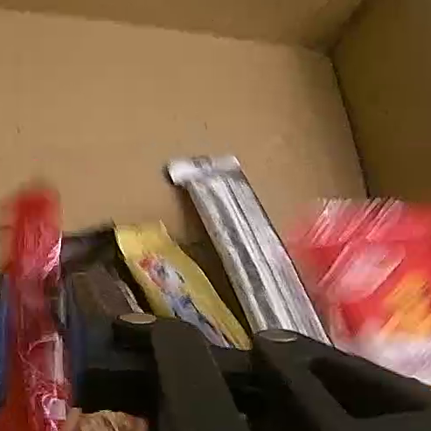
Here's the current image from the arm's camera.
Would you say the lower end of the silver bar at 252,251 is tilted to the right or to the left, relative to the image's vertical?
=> Right.
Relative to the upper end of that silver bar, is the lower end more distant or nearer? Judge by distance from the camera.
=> Nearer.
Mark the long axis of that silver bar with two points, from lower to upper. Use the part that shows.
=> 305,356 and 195,147
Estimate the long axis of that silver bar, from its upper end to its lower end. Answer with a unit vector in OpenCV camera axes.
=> (0.42, 0.78, -0.46)
